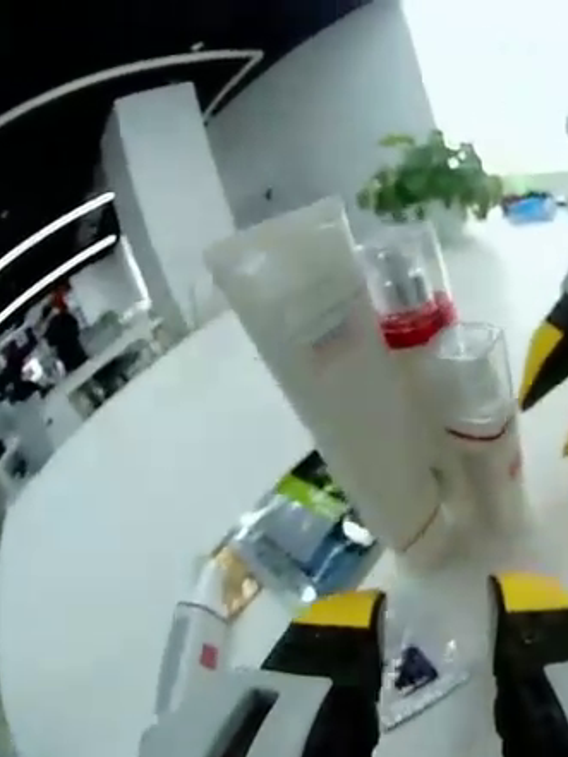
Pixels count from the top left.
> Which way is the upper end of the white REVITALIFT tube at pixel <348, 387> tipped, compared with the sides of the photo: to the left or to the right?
to the left
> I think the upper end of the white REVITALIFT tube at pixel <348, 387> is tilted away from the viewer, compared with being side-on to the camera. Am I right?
no
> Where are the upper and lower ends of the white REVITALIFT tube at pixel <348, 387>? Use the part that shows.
<273, 214> and <435, 556>
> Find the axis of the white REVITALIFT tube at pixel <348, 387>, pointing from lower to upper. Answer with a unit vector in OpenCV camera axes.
[-0.46, -0.82, -0.33]
